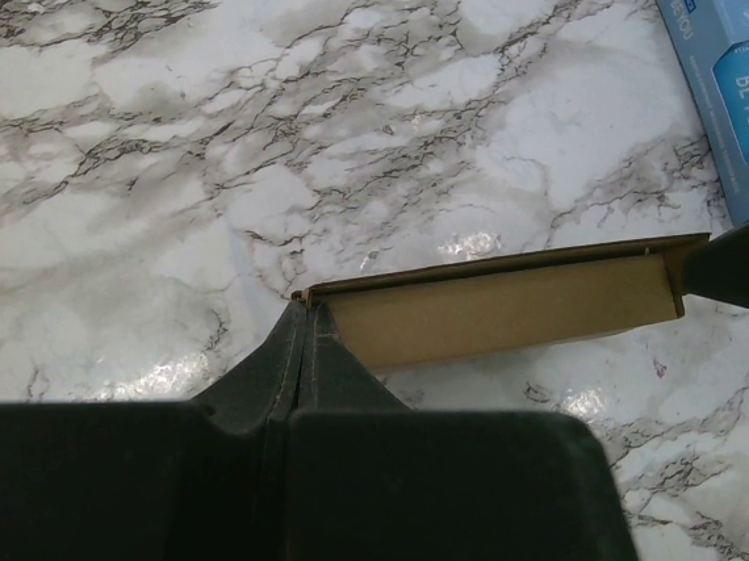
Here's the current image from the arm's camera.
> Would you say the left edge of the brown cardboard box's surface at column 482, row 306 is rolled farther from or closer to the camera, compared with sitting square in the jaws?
Closer
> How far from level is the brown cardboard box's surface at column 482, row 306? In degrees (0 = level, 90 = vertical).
12 deg
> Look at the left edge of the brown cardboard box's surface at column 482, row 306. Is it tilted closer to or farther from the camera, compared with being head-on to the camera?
Closer
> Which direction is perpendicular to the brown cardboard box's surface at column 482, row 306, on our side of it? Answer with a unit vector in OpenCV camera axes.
(0.23, -0.04, -0.97)
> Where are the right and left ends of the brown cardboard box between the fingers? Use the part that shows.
column 717, row 268 and column 298, row 335
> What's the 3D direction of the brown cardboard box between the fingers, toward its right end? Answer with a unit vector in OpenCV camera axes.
(0.96, -0.14, 0.24)
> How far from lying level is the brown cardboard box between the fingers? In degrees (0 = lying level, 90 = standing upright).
1 deg
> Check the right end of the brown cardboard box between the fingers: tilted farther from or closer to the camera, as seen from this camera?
Farther
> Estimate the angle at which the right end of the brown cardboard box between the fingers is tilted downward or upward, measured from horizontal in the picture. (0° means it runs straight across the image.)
Up by 9 deg
